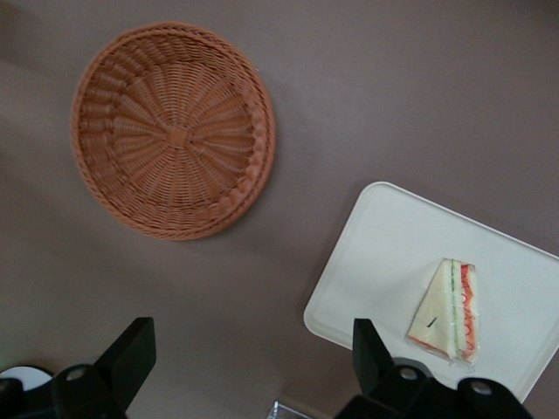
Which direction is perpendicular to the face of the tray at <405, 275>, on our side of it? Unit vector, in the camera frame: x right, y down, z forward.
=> [-0.08, 0.14, -0.99]
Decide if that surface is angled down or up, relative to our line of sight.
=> Down.
